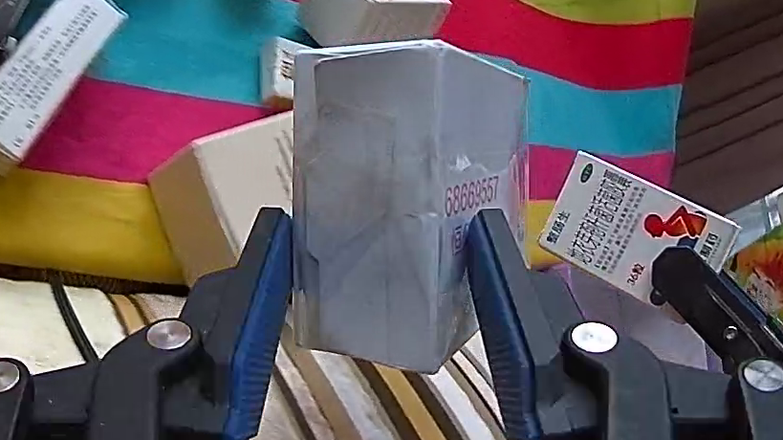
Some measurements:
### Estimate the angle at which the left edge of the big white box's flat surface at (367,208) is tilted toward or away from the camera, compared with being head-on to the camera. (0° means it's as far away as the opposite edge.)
24° away.

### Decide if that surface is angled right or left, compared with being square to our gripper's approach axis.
Left.

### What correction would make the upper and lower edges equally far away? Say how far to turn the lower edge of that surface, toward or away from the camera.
Turn it 8° toward the camera.

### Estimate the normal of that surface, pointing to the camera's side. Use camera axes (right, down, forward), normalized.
(-0.37, 0.14, -0.92)

